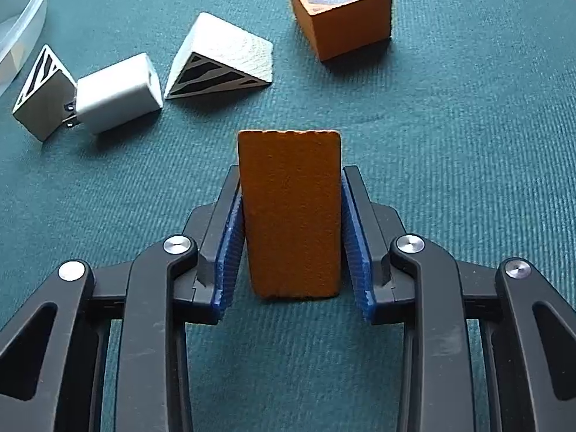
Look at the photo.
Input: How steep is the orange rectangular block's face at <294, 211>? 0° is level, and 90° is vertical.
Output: 46 degrees
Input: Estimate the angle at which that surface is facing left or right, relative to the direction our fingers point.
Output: Left by 1 degree
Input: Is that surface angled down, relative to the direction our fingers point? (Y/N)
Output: N
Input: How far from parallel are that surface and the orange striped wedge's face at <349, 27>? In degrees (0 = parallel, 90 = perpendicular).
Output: 44 degrees
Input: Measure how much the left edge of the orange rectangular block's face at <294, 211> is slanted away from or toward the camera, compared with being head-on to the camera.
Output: Away from the camera by 2 degrees
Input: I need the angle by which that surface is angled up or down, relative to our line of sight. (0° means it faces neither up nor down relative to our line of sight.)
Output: Down by 25 degrees
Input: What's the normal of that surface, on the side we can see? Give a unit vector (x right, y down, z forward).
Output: (-0.05, 0.43, -0.90)
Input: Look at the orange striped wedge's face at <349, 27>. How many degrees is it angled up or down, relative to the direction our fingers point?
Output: Down by 30 degrees
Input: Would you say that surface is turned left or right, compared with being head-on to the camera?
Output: Right
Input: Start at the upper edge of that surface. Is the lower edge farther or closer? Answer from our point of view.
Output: Farther
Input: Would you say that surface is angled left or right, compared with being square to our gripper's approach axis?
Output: Right
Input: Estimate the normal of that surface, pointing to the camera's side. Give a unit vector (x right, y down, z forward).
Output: (0.28, 0.87, -0.40)
